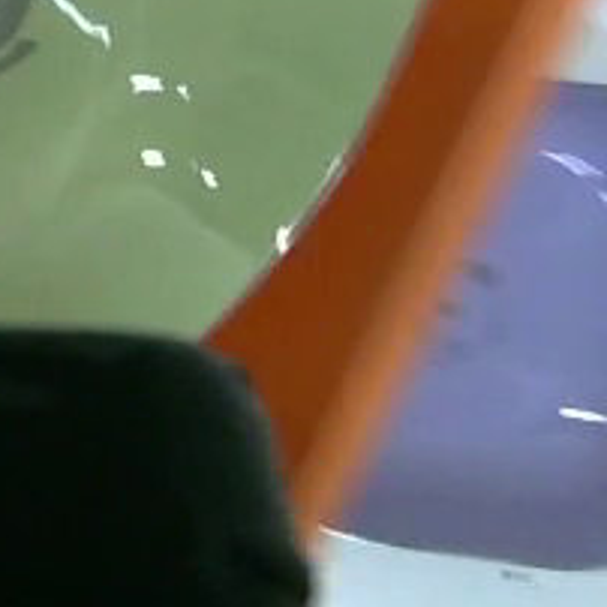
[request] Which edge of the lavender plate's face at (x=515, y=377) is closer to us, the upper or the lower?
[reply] upper
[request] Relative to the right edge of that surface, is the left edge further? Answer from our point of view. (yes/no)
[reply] no
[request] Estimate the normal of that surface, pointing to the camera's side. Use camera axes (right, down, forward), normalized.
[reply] x=0.37, y=0.28, z=-0.89
